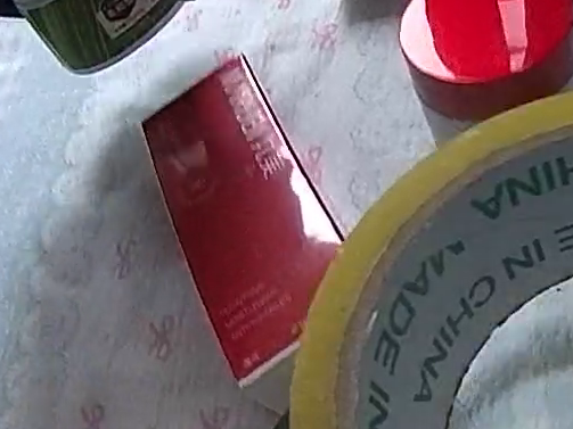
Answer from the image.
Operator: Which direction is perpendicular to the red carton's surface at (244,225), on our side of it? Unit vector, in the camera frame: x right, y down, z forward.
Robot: [-0.45, -0.49, -0.75]
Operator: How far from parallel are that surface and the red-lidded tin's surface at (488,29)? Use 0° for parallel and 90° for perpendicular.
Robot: 2 deg.
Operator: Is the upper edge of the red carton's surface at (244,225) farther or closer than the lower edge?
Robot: Farther.
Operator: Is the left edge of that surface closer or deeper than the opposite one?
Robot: Deeper.
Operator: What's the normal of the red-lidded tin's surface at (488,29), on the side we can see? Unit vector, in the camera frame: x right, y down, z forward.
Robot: [-0.45, -0.47, -0.76]
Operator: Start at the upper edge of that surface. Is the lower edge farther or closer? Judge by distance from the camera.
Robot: Closer.
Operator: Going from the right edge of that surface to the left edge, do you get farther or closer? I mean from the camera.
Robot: Farther.
